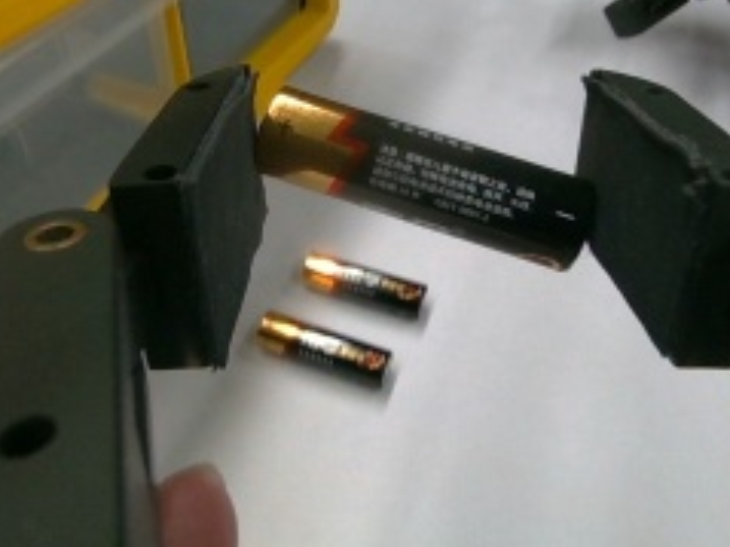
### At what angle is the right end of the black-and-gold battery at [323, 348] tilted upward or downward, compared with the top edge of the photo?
19° down

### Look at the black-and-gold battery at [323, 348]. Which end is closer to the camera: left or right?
right

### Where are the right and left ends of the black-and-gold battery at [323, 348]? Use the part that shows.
[387, 370] and [260, 327]

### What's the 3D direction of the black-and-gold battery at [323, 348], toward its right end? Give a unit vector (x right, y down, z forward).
x=0.93, y=0.28, z=-0.23

